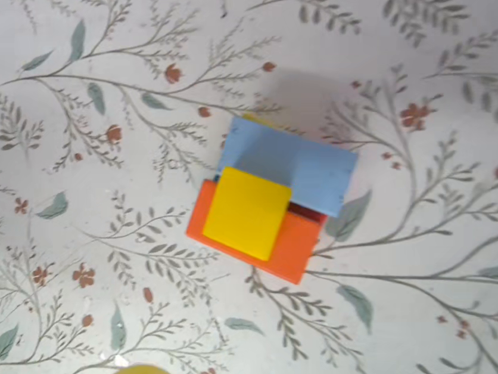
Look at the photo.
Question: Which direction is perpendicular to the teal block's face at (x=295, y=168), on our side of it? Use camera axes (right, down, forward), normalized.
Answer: (-0.07, 0.01, -1.00)

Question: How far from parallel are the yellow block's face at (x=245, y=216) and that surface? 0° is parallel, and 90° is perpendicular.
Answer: 2 degrees

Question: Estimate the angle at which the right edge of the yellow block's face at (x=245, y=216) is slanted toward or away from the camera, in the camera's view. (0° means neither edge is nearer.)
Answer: 6 degrees toward the camera

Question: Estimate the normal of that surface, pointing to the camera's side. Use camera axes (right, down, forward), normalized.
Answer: (-0.10, -0.01, -0.99)

